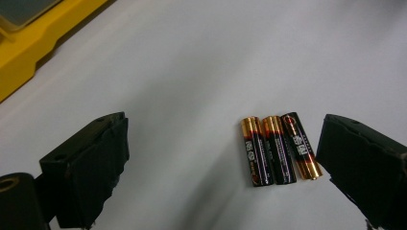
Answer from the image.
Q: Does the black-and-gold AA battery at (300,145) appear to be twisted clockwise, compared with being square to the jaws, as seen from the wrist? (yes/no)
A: No.
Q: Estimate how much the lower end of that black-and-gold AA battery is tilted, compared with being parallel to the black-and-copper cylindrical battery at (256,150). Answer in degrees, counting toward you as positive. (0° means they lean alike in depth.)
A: -4
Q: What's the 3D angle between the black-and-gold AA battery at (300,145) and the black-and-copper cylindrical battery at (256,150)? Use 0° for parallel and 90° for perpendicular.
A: 6 degrees.
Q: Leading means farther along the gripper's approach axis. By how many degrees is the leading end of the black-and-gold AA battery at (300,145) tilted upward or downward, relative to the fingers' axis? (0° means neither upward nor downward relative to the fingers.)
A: 56 degrees up.
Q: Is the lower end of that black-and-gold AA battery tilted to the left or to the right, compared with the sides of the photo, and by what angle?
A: 20 degrees right.
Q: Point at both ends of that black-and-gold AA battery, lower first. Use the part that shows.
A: (312,180) and (288,113)
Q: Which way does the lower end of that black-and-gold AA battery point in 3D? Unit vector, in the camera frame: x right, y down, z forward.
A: (0.23, 0.93, -0.28)
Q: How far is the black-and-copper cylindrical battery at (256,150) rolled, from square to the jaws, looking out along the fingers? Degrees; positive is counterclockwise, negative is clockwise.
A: 9
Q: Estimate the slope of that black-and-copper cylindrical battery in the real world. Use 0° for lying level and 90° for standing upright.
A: 1 degree.
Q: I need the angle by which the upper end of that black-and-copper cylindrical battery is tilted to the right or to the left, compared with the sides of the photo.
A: 12 degrees left.
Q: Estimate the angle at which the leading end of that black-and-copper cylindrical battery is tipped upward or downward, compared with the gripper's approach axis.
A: 54 degrees up.
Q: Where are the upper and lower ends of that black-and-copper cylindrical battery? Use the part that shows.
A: (249,117) and (263,185)
